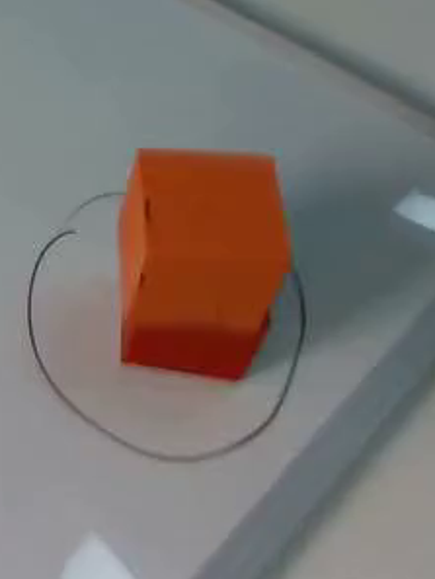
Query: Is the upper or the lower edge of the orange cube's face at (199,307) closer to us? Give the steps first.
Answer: Normal (right, down, forward): (-0.01, 0.87, -0.50)
Result: The upper edge
